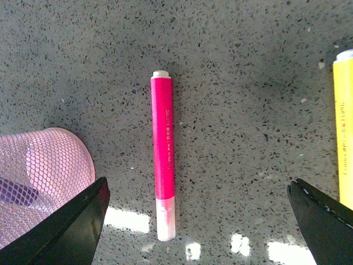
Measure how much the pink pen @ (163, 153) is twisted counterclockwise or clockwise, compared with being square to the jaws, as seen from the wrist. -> Counterclockwise by 3 deg.
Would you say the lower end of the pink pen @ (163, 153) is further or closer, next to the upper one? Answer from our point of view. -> Further.
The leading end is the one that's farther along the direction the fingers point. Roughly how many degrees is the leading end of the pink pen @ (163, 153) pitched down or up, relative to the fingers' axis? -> Up by 68 deg.
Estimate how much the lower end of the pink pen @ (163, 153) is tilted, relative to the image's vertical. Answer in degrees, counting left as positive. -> -2
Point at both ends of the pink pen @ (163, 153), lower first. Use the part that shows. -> (166, 240) and (160, 70)
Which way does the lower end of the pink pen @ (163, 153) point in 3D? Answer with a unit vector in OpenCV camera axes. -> [0.03, 0.99, 0.12]
